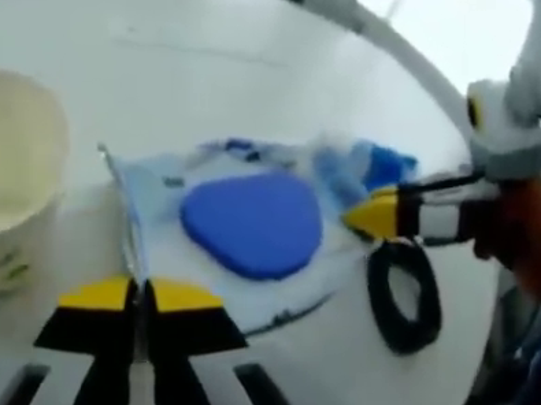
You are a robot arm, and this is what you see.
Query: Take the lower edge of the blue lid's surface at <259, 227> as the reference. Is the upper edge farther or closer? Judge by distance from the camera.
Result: farther
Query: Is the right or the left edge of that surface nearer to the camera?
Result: left
